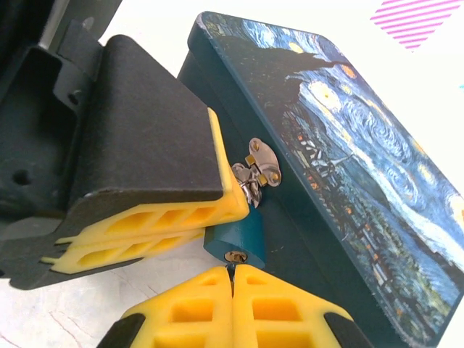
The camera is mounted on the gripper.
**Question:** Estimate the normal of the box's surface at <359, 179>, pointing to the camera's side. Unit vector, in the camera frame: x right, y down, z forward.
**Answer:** x=0.44, y=-0.51, z=-0.74

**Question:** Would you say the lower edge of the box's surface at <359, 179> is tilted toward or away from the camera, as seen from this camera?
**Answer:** toward

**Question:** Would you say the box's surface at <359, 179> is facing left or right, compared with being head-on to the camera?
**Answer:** right

